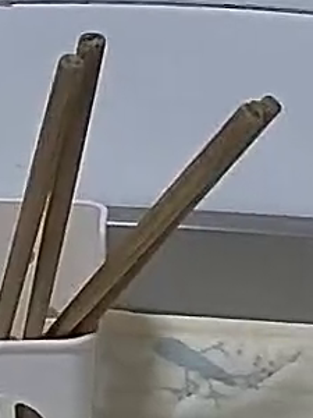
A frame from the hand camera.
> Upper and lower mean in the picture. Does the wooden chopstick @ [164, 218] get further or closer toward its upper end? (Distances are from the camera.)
closer
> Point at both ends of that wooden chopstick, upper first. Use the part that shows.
[270, 95] and [56, 341]
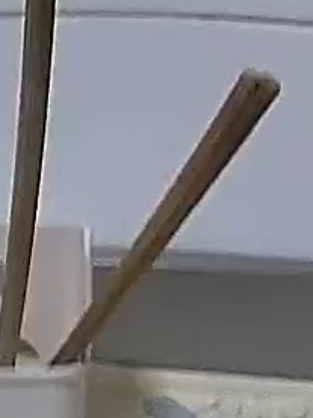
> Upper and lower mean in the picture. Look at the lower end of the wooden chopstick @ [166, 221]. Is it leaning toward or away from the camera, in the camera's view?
away
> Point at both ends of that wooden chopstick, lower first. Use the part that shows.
[57, 367] and [267, 72]
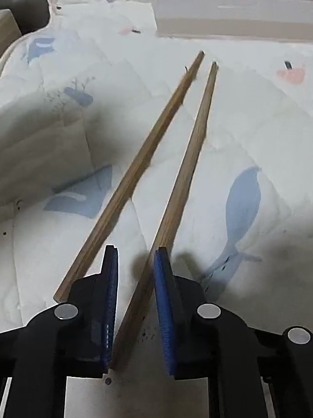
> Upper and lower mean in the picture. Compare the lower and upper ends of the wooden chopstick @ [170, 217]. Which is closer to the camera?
lower
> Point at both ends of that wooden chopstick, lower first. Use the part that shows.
[112, 368] and [218, 63]
